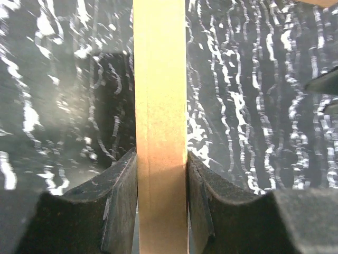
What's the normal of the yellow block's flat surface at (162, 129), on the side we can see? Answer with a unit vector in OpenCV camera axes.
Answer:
x=0.00, y=0.03, z=-1.00
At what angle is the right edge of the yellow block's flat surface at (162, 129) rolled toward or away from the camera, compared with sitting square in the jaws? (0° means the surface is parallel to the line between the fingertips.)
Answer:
0 degrees
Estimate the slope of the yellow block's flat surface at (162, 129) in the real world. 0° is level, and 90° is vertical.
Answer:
26 degrees
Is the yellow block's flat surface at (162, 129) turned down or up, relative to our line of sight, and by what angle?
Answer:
Down by 3 degrees
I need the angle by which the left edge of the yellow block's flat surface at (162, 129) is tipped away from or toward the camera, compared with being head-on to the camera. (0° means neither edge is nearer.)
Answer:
Away by 2 degrees
